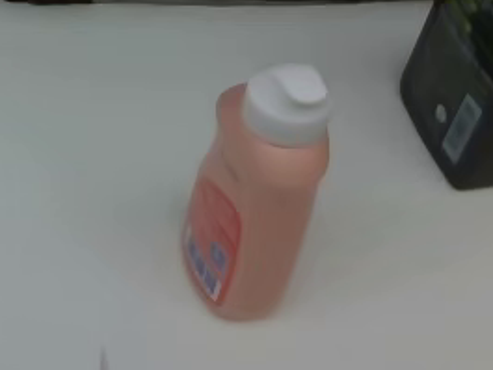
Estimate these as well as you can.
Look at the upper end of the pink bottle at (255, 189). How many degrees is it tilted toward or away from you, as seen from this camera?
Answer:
44 deg toward
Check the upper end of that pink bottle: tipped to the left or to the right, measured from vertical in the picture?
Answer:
right
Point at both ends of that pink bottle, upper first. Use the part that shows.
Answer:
(288, 61) and (222, 317)
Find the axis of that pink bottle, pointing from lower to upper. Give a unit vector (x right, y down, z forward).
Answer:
(0.18, -0.71, -0.68)
